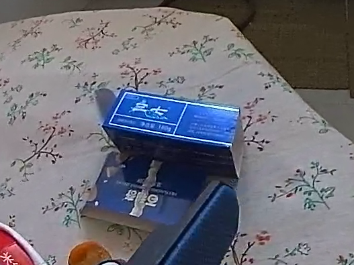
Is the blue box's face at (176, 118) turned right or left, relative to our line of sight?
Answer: left
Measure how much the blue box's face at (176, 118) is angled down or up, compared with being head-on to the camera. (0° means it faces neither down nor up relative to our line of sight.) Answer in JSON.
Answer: {"direction": "up", "degrees": 42}
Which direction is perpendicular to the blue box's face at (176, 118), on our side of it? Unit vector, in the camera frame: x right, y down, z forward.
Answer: x=-0.25, y=-0.62, z=-0.74
